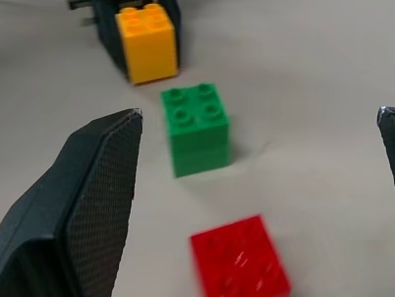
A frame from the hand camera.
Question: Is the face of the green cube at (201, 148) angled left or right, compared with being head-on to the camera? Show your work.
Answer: Normal (right, down, forward): x=0.21, y=0.76, z=-0.61
Result: Right

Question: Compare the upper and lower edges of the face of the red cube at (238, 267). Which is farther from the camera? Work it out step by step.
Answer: Normal (right, down, forward): x=-0.07, y=-0.59, z=-0.81
Result: Upper

